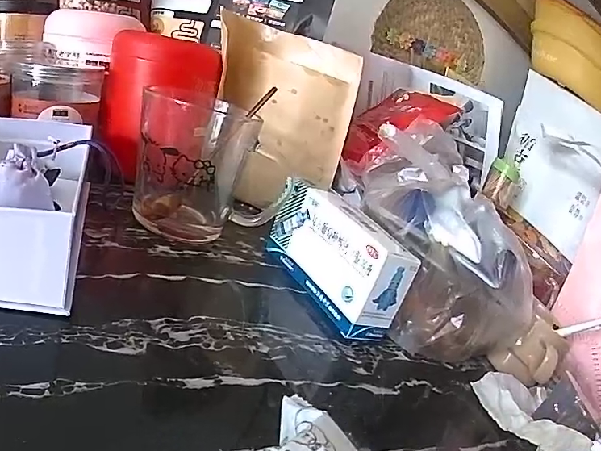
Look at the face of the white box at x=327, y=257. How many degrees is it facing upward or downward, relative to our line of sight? 8 degrees up
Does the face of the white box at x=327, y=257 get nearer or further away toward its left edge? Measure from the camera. Further away
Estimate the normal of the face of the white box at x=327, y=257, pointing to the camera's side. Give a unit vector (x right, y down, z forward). (-0.76, -0.11, -0.65)
